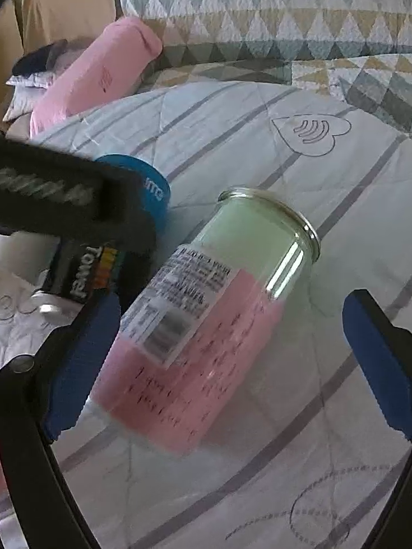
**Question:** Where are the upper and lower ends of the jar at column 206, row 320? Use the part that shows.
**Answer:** column 284, row 202 and column 125, row 433

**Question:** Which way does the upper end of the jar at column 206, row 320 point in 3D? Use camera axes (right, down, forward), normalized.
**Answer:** (0.55, -0.78, 0.30)

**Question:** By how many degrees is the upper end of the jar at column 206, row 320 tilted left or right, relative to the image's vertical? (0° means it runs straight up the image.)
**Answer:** 34° right

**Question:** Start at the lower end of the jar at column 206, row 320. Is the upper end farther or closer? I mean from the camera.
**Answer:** Farther

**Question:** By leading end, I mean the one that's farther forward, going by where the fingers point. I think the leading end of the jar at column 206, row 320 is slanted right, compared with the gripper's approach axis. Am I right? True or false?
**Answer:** True

